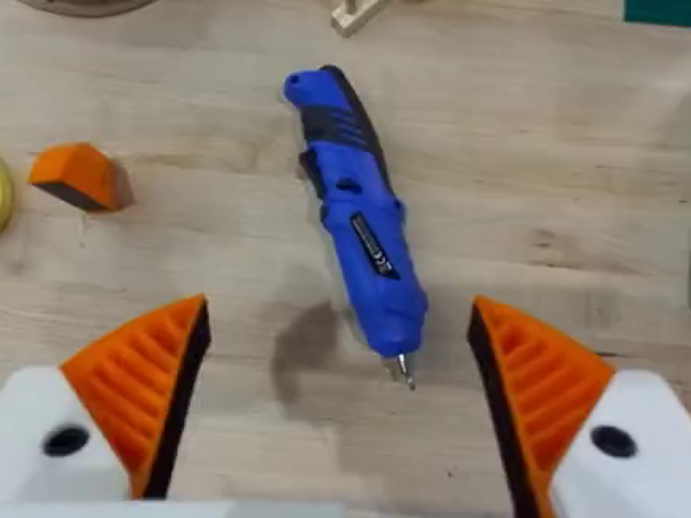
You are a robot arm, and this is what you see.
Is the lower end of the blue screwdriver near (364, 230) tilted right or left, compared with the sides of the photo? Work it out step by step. Ends: lower (410, 389); upper (317, 65)
Result: right
